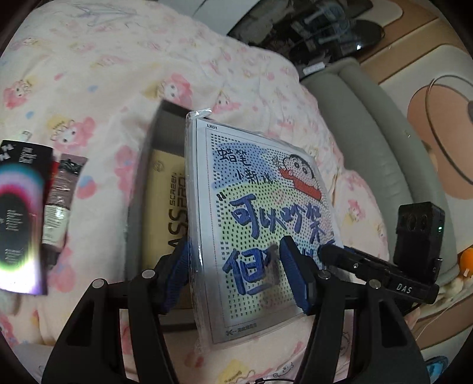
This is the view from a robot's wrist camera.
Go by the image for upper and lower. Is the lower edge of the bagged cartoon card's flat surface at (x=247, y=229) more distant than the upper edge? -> nope
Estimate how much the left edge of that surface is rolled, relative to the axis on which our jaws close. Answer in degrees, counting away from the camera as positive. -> -29
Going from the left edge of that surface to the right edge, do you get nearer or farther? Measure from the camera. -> farther
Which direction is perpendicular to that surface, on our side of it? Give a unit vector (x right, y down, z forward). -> x=0.51, y=-0.37, z=-0.78
